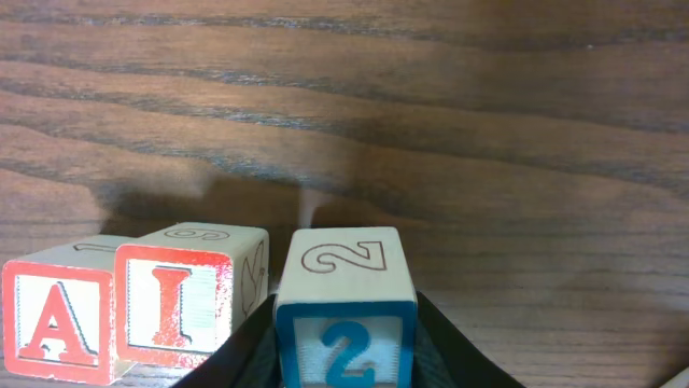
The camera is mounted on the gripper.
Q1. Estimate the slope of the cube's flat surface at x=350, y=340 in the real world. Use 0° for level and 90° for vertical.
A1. 17 degrees

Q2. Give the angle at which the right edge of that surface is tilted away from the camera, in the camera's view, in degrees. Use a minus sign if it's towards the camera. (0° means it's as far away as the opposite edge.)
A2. 5

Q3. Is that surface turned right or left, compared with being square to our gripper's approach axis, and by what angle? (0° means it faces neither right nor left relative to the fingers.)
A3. 3 degrees right

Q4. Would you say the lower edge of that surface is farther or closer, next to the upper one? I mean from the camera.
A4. Farther

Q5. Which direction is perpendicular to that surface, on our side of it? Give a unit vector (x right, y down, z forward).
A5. (0.05, 0.35, -0.94)

